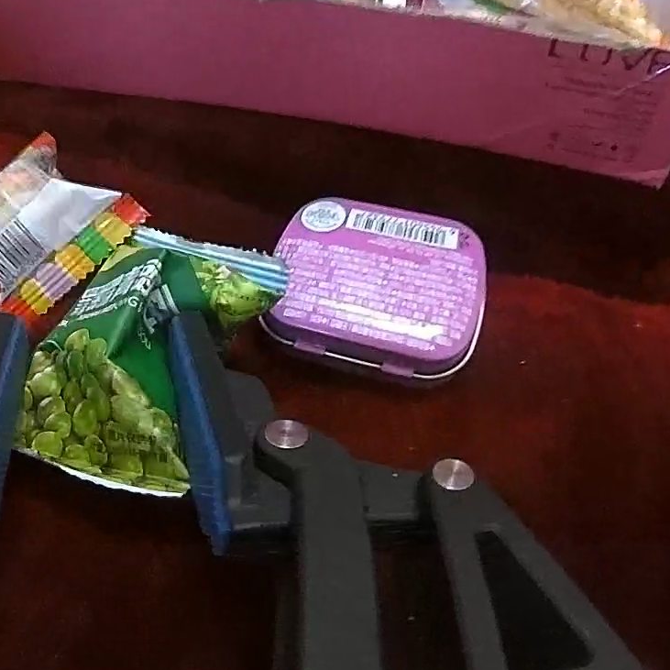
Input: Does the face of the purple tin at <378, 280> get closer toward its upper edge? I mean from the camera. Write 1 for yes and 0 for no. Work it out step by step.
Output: Normal (right, down, forward): x=0.08, y=-0.53, z=-0.84
Result: 0
